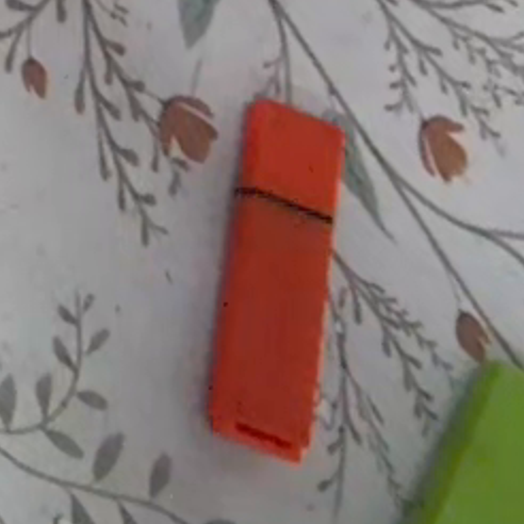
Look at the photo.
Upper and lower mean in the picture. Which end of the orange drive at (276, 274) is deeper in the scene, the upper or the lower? the upper end
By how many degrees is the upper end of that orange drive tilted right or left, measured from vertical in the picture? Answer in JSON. {"direction": "right", "degrees": 7}
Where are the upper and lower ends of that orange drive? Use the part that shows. (297, 105) and (253, 452)
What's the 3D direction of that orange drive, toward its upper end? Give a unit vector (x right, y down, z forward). [0.20, -0.96, 0.18]
